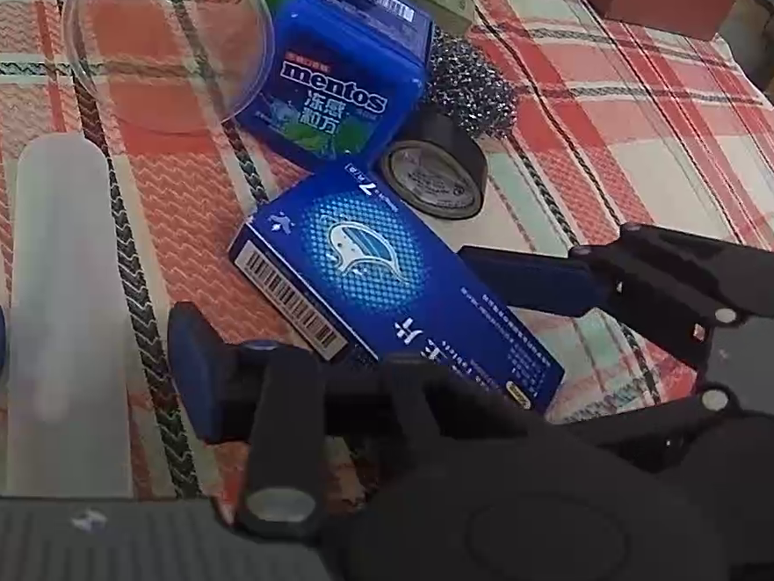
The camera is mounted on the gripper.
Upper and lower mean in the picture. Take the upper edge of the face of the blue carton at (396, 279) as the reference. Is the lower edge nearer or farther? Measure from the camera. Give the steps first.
Normal (right, down, forward): (0.49, -0.50, -0.72)
Result: nearer
